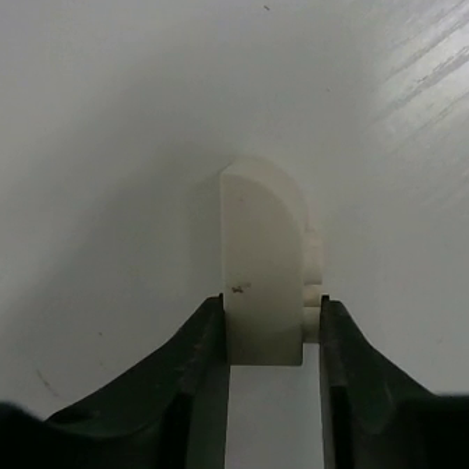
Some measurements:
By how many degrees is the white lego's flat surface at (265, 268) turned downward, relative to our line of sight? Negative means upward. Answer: 18
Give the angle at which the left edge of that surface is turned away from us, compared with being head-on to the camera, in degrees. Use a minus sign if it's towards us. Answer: 8
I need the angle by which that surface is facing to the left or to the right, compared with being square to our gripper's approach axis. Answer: left by 5 degrees
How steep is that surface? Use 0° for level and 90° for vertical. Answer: 0 degrees
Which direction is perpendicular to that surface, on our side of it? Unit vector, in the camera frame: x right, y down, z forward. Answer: x=-0.18, y=0.25, z=-0.95
